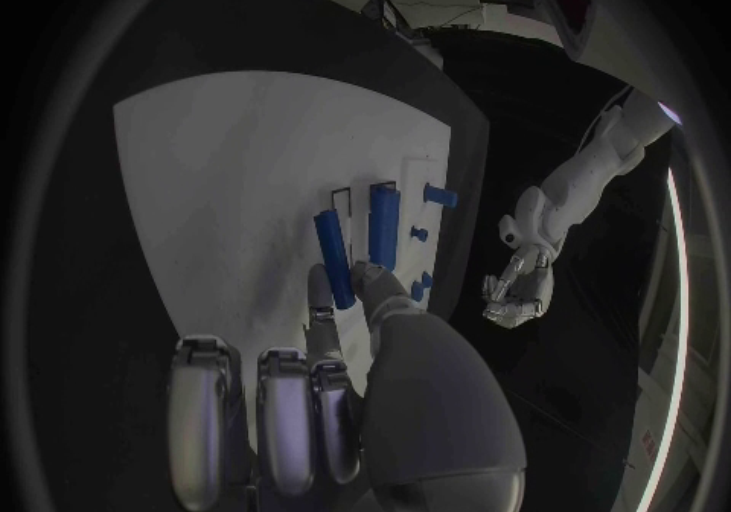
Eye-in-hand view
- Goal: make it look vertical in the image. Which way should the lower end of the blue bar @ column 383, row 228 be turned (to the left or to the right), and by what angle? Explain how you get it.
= Ends: lower column 381, row 270; upper column 385, row 186
Result: Turn it right by 3 degrees.
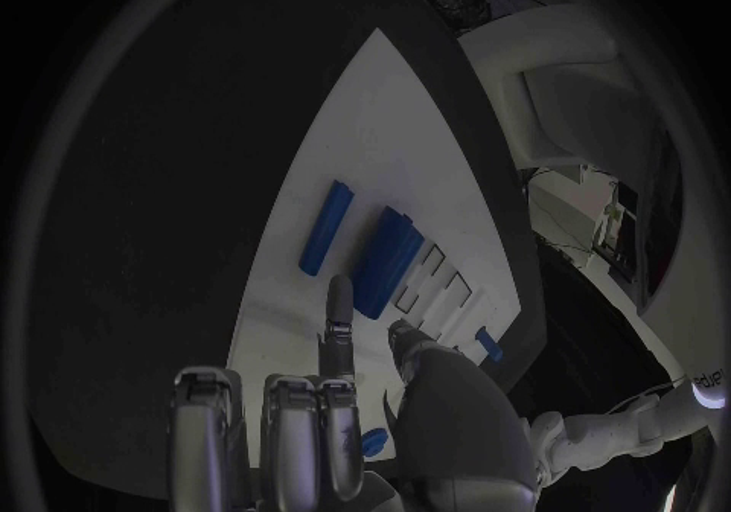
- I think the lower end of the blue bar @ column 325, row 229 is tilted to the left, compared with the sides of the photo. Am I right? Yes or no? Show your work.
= Ends: lower column 306, row 272; upper column 345, row 185
Result: Yes.
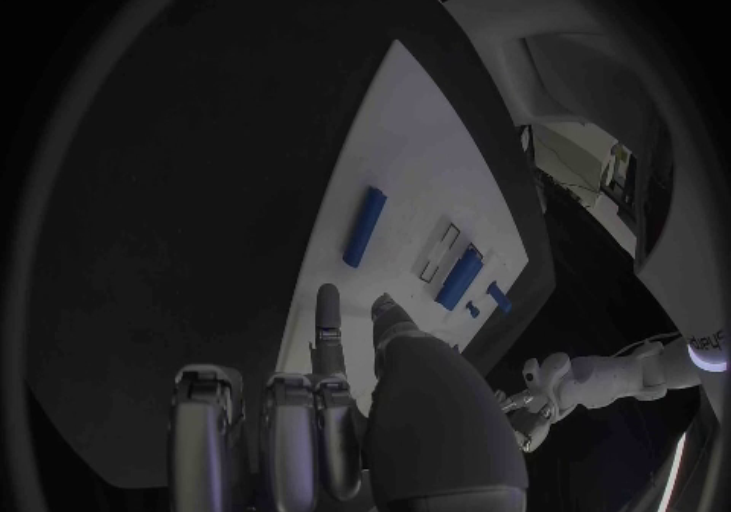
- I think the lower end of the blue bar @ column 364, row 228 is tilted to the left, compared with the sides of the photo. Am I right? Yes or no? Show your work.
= Ends: lower column 349, row 265; upper column 379, row 190
Result: Yes.
